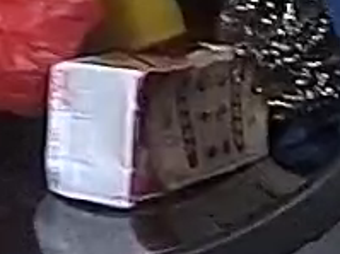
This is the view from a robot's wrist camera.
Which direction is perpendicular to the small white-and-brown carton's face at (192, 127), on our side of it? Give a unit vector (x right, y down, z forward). [0.83, 0.05, -0.56]
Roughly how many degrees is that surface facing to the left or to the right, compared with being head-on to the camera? 57 deg right
